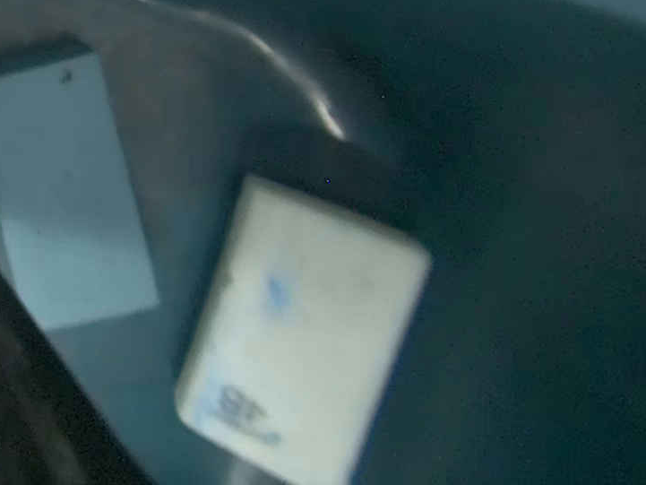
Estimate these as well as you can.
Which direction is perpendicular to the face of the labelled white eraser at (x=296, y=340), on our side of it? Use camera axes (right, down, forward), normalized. (0.30, 0.41, -0.86)
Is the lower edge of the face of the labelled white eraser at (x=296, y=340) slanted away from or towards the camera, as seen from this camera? away from the camera
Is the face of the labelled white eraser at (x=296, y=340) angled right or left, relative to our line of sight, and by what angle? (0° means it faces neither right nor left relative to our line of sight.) 17 deg right
